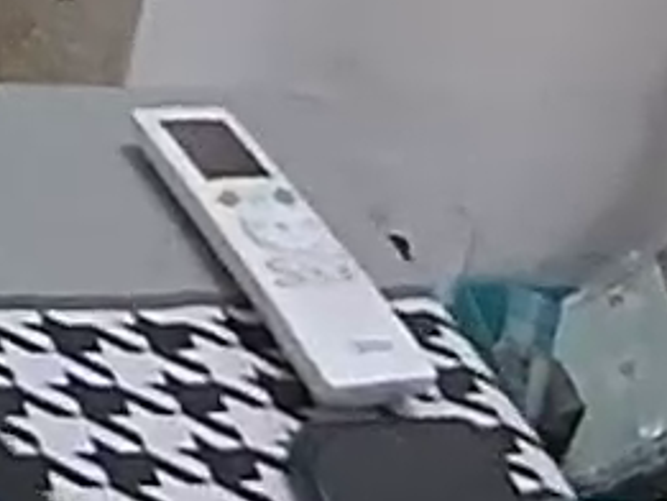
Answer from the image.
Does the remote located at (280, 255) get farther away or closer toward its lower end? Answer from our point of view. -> Closer.
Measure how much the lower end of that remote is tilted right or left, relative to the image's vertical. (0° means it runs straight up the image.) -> 37 deg right.
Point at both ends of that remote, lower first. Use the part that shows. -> (400, 419) and (152, 94)
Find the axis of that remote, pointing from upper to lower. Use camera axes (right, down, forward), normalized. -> (0.49, 0.54, -0.69)
